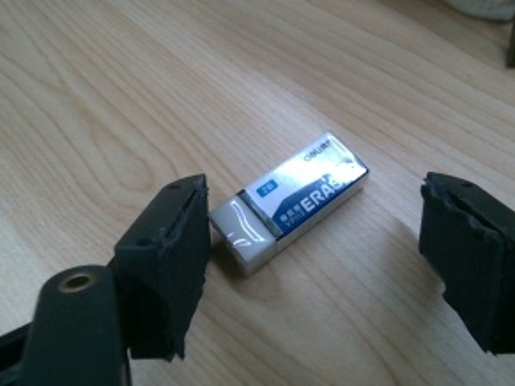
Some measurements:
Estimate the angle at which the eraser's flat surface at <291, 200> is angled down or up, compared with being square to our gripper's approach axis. 44° up
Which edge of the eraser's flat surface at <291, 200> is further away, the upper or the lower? the upper edge
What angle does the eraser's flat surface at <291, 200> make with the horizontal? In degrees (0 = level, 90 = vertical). 3°
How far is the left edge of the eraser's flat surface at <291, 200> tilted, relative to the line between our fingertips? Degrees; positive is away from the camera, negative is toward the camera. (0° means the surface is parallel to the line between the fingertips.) 0
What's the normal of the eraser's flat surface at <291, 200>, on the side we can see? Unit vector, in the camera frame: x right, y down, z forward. x=-0.05, y=-0.40, z=-0.92
